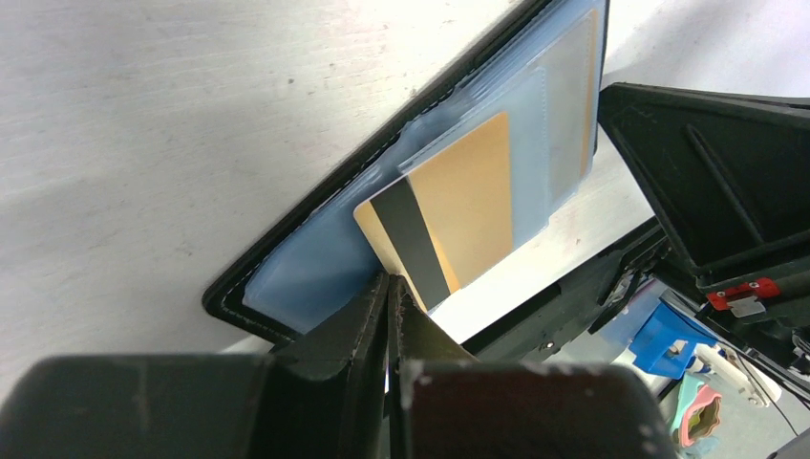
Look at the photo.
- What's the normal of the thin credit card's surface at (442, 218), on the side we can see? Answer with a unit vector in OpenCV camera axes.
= x=0.58, y=0.54, z=-0.61
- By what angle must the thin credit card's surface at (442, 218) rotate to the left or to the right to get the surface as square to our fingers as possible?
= turn it to the left by 36°
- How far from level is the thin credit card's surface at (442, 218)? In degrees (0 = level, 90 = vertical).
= 3°
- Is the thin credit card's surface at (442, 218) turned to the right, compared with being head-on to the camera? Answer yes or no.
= yes
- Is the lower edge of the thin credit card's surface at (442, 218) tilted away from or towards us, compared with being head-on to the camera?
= away from us
